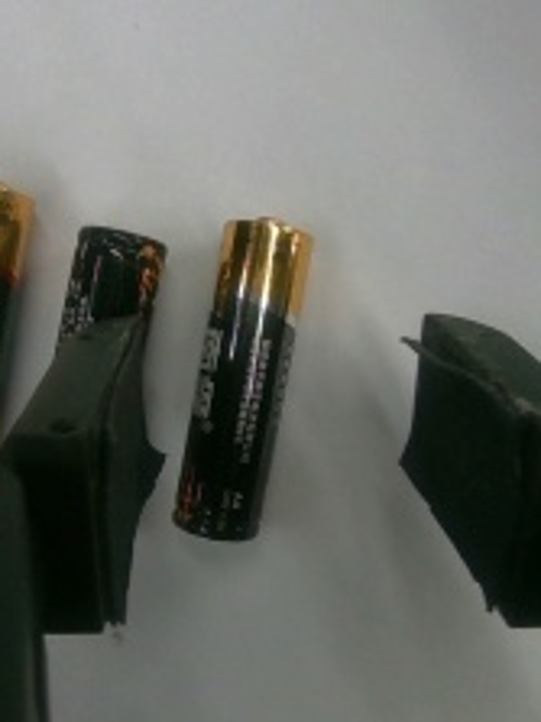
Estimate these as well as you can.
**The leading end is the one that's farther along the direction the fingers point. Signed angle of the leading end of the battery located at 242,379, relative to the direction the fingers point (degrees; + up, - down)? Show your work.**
Ends: upper 275,218; lower 209,538
Axis, lower to upper (right, down, forward): [0.20, -0.98, 0.02]
Fingers: [-0.06, -0.27, 0.96]
Result: 74

